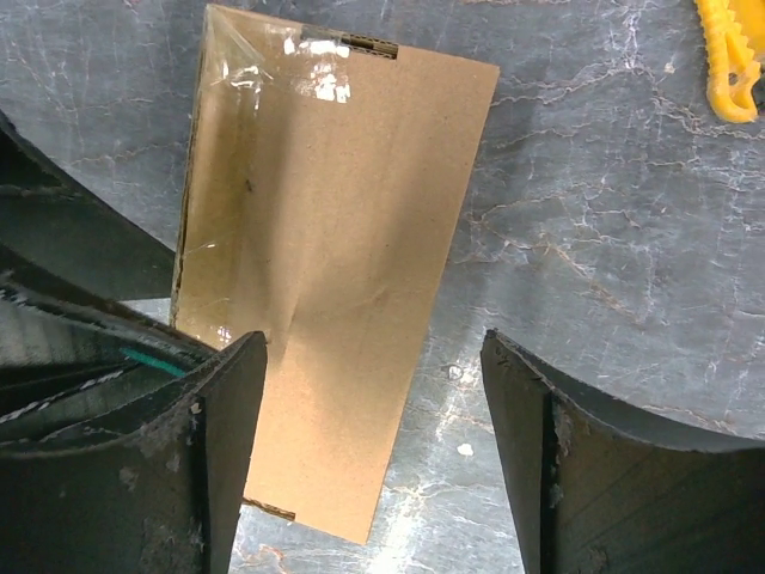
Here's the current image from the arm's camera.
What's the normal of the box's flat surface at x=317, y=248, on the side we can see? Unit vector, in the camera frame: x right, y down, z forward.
[-0.17, 0.26, -0.95]
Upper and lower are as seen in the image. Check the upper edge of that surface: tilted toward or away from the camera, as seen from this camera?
Toward
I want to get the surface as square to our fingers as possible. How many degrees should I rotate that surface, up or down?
Turn it 35° down
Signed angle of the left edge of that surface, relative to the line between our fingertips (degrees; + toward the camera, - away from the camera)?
-11
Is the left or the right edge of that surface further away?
Left
